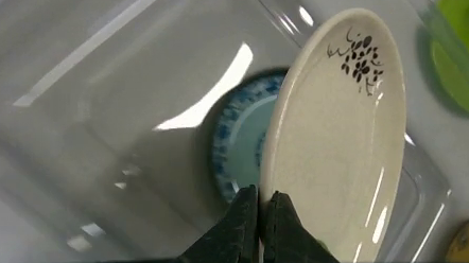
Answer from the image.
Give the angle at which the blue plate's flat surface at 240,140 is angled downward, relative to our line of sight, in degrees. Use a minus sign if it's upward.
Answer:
-4
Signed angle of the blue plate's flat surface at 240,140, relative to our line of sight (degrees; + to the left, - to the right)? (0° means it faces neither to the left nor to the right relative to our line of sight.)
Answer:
-21
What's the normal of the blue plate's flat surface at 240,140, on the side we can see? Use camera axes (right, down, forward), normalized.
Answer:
(0.34, -0.09, -0.94)
